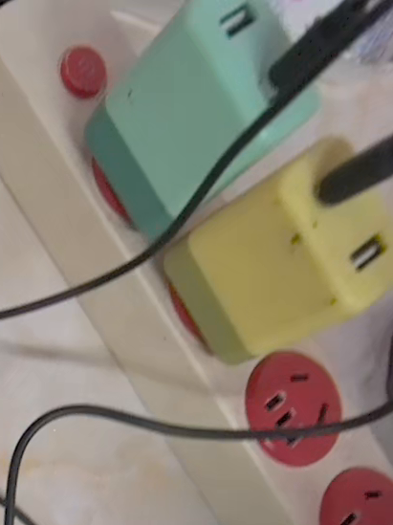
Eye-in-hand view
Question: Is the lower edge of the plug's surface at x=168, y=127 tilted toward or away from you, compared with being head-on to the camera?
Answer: Away.

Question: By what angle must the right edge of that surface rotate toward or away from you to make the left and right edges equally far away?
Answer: Turn it away from me by 36°.

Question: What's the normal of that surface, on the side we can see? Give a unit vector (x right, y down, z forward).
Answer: [-0.55, 0.35, -0.76]

